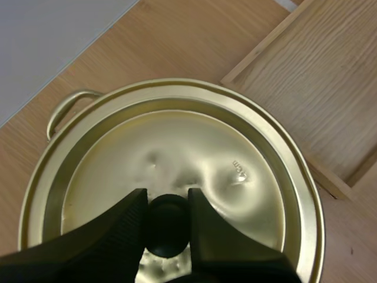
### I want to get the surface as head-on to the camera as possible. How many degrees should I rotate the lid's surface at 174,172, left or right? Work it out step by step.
Normal (right, down, forward): x=-0.03, y=-0.08, z=-1.00
Result: turn it right by 5°

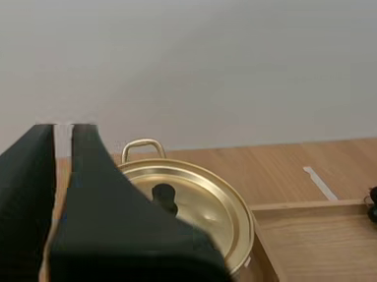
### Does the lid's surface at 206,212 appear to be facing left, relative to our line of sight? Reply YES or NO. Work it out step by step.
Normal (right, down, forward): x=0.11, y=-0.85, z=-0.51
Result: NO

